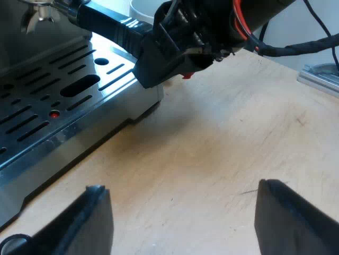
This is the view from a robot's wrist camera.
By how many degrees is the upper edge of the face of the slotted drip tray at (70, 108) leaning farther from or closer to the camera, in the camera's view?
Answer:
50° farther from the camera
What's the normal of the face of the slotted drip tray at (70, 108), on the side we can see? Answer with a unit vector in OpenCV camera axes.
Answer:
[0.15, -0.73, -0.66]
